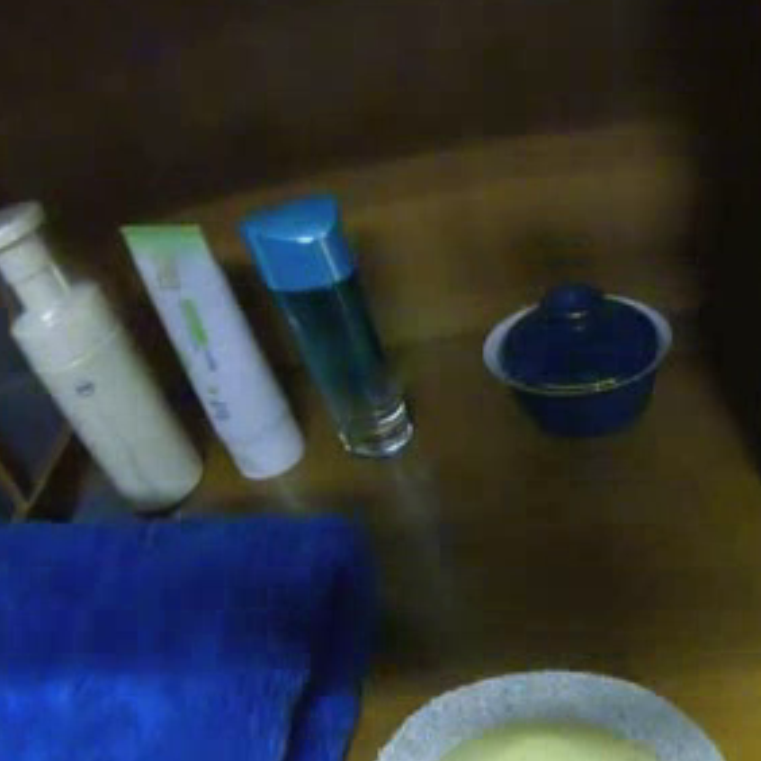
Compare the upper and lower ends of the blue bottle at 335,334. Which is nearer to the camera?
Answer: the upper end
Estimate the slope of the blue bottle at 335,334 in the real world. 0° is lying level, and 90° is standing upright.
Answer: 86°
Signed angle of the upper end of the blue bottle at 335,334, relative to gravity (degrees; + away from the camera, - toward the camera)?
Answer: -3
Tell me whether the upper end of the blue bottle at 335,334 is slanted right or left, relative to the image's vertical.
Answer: left
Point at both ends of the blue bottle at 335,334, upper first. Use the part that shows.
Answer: 284,206 and 387,463
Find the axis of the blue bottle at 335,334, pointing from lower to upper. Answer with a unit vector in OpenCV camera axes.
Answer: [-0.25, -0.76, -0.60]
